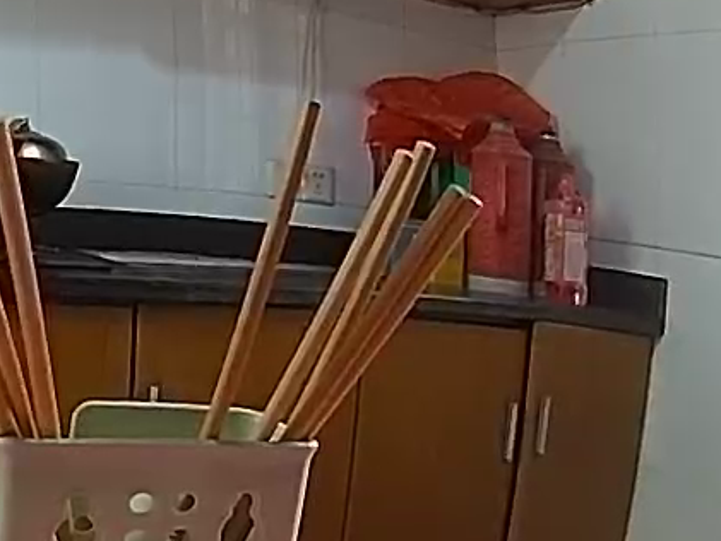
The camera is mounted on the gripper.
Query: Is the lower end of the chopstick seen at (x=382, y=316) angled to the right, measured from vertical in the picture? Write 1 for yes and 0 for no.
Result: 0
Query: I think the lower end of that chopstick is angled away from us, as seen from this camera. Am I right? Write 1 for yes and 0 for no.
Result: 1
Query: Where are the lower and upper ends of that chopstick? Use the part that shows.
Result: (x=293, y=439) and (x=468, y=192)
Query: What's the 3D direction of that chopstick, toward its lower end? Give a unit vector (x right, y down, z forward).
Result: (-0.58, 0.80, 0.16)
